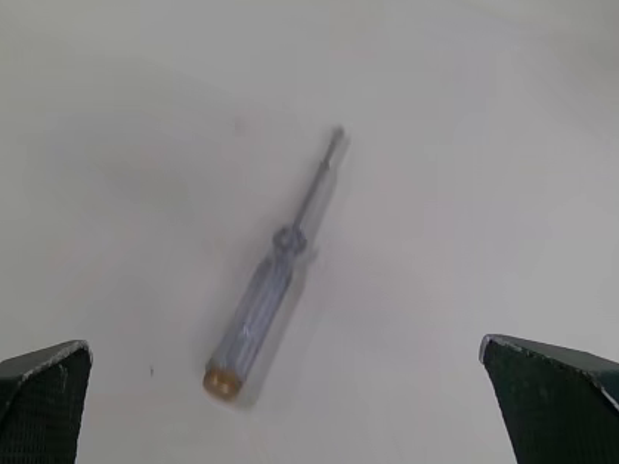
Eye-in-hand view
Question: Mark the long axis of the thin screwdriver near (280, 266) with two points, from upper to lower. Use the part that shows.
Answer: (347, 130) and (215, 397)

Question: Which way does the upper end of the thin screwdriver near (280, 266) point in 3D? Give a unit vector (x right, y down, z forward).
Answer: (0.33, -0.69, 0.65)

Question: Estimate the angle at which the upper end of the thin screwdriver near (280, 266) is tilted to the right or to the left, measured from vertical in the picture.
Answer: 26 degrees right

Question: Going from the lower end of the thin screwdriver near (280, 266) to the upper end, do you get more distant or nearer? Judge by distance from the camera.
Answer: more distant

